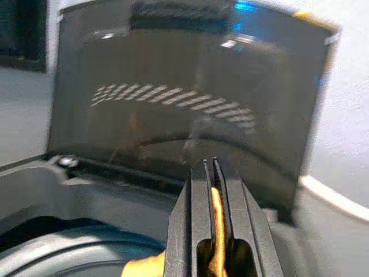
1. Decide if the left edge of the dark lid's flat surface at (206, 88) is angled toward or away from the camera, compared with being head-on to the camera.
Away from the camera
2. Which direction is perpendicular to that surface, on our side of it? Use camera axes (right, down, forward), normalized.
(-0.30, 0.13, -0.94)
